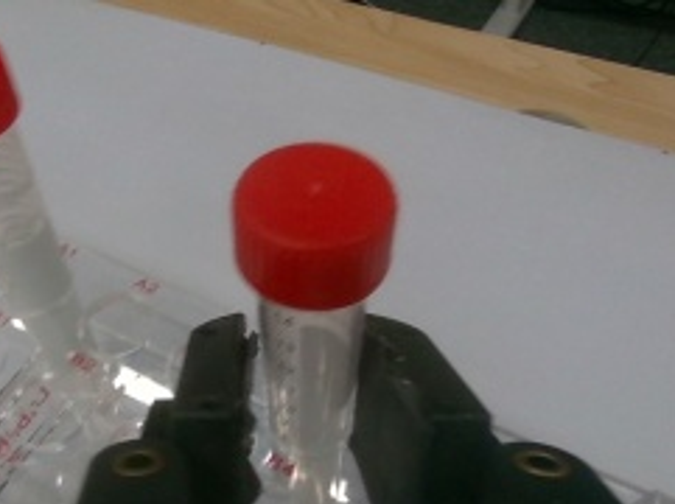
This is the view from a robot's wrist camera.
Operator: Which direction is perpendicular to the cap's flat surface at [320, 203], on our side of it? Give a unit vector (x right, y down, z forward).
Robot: (0.08, -0.64, -0.76)
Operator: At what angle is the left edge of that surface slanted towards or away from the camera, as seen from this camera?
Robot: 4 degrees towards
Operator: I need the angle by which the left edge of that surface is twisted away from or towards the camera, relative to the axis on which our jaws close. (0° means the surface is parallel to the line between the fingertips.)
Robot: 3 degrees away
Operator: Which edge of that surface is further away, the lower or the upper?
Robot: Upper
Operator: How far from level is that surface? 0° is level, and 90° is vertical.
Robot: 3 degrees
